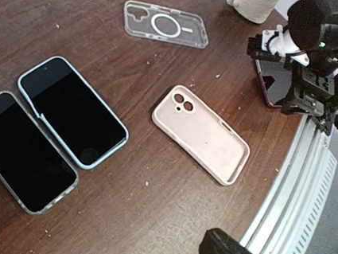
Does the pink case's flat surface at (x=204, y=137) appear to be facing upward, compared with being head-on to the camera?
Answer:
yes
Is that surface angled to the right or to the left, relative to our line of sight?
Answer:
right
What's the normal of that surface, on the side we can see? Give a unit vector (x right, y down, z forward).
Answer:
[0.39, -0.37, -0.84]
